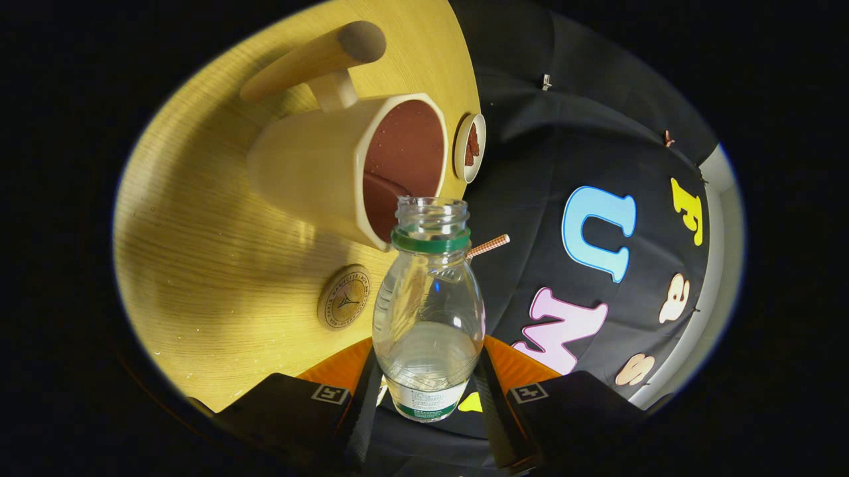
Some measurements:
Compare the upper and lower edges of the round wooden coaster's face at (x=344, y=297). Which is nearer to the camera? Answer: the upper edge
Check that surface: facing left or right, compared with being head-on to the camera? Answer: right
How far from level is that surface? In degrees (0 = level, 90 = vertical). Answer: 3 deg
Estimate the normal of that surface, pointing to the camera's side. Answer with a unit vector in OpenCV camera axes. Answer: [0.92, 0.21, -0.32]
